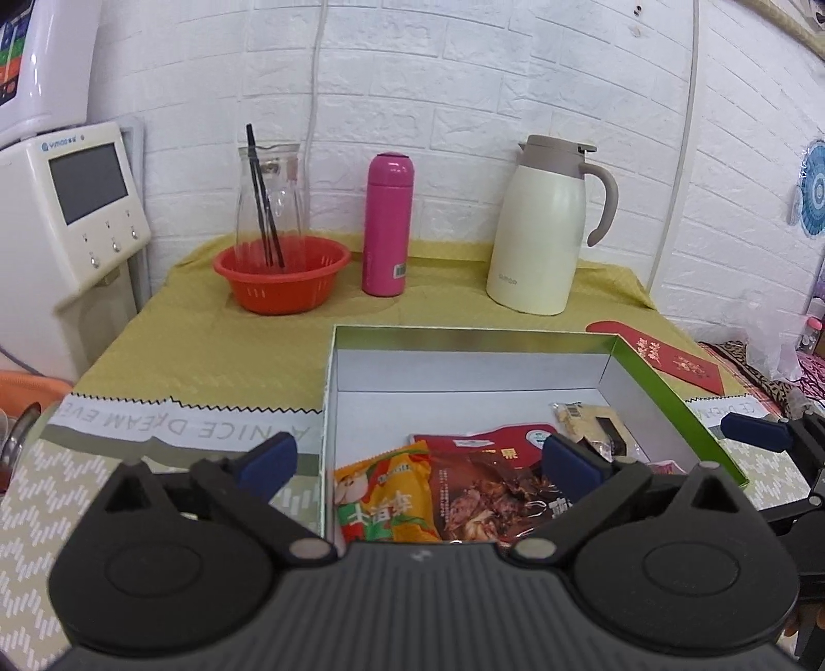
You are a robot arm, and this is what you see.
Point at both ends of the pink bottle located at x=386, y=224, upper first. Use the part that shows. x=392, y=152 and x=382, y=297
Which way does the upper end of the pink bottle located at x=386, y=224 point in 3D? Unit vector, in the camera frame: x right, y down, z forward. [0.07, -0.89, -0.45]
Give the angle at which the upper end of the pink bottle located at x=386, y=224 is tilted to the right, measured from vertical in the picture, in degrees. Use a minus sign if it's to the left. 4
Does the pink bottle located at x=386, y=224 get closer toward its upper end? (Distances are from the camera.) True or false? true
